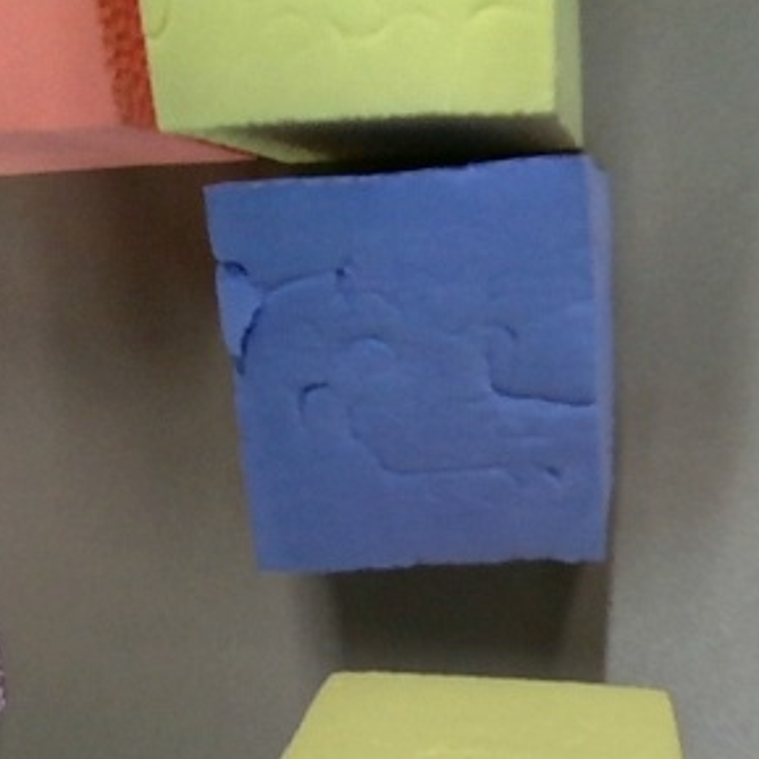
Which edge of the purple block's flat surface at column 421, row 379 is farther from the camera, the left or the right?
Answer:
left
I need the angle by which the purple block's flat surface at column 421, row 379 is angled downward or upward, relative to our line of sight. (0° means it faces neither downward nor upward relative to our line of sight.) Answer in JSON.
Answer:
{"direction": "down", "degrees": 6}
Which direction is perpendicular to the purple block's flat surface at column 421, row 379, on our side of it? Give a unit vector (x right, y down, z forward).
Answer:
(-0.25, 0.10, -0.96)
